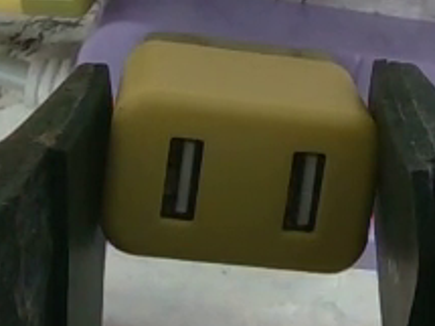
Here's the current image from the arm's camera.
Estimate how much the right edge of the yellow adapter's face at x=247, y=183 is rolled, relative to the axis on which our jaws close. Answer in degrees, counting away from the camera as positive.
1
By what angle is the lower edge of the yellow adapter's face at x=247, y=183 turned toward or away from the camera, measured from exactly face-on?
away from the camera by 25 degrees
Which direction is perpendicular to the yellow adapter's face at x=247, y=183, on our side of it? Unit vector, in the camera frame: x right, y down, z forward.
(-0.06, 0.40, -0.91)
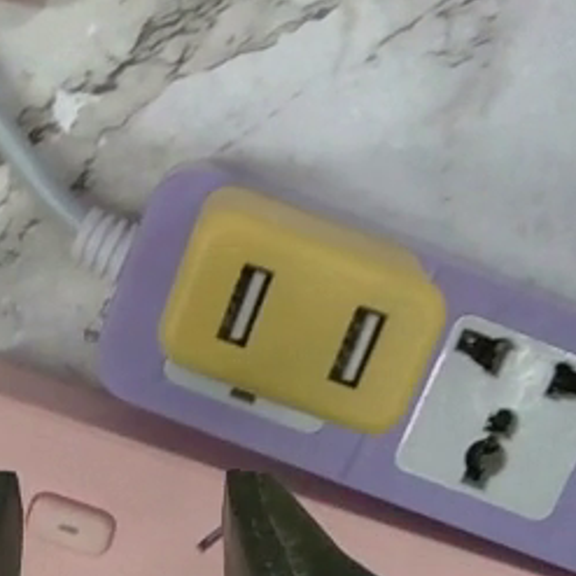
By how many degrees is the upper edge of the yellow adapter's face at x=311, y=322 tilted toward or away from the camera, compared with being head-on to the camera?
toward the camera by 17 degrees
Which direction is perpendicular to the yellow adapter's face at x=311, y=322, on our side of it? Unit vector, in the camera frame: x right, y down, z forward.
(0.07, 0.25, -0.96)
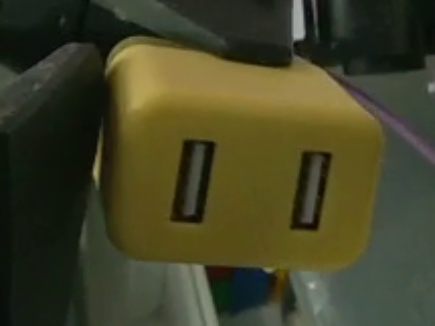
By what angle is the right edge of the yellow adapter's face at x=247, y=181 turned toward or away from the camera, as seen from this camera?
away from the camera by 5 degrees
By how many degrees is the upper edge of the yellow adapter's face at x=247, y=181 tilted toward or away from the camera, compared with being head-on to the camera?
toward the camera by 19 degrees
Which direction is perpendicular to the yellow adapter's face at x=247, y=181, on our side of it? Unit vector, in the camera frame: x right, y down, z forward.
(0.05, 0.30, -0.95)
